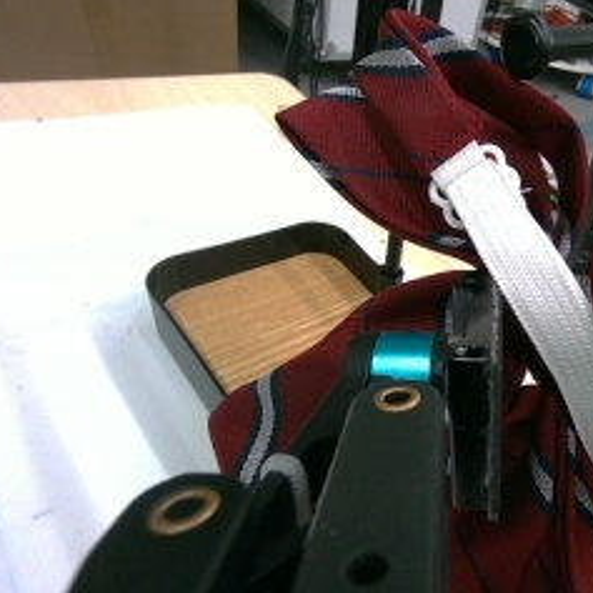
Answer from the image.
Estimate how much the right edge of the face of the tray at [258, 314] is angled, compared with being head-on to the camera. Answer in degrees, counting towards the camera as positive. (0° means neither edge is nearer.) 3
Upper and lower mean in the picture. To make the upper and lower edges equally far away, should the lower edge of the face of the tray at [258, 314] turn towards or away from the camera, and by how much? Turn it 42 degrees away from the camera
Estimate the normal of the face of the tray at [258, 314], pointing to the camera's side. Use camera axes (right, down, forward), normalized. [0.01, -0.70, -0.72]
